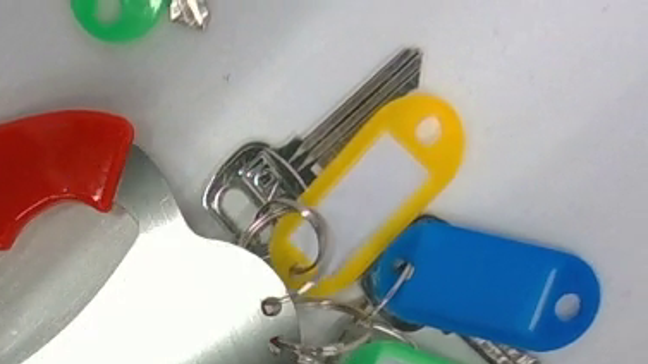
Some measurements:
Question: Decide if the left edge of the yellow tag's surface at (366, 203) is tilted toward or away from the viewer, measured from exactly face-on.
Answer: toward the viewer

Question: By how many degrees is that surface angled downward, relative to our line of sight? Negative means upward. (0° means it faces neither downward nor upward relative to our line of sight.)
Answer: 0

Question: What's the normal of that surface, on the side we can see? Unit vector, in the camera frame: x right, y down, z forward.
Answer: (0.17, -0.03, -0.98)

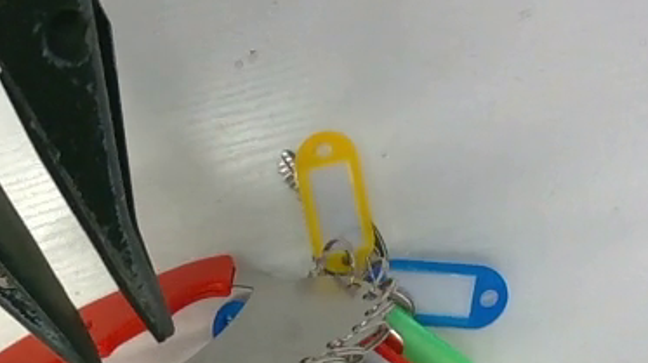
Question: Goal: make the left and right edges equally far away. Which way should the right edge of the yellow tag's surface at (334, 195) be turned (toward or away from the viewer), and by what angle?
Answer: turn it 3 degrees toward the viewer

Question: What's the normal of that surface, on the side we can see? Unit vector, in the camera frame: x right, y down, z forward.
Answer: (0.04, -0.21, -0.98)

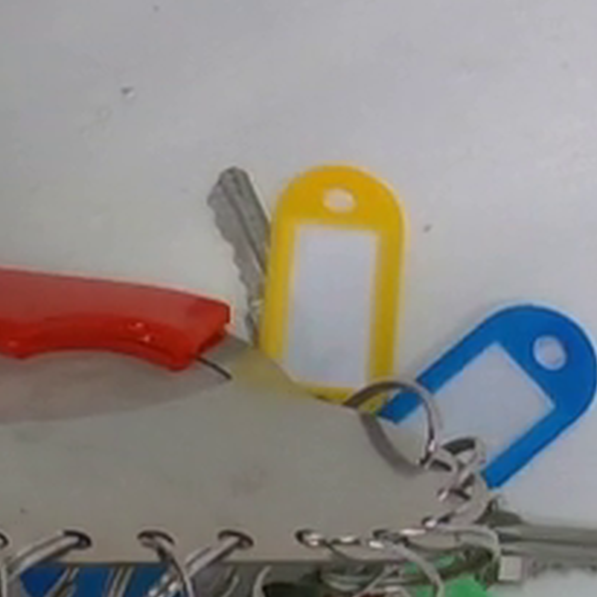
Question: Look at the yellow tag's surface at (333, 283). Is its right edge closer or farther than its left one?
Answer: farther

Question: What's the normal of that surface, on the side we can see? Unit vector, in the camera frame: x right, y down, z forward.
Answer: (0.18, -0.44, -0.88)

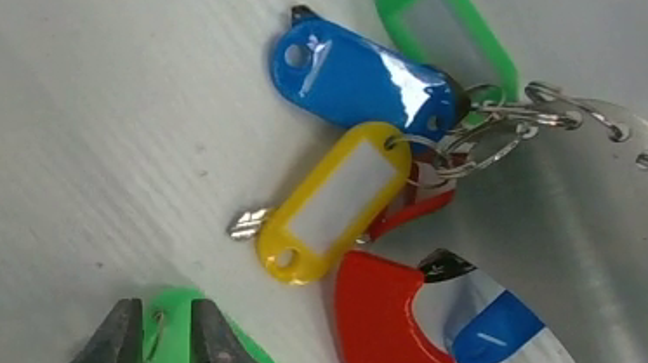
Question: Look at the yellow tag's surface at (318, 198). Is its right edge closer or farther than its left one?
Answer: farther

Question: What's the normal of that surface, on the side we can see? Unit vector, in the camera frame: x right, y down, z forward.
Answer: (0.34, 0.16, -0.93)

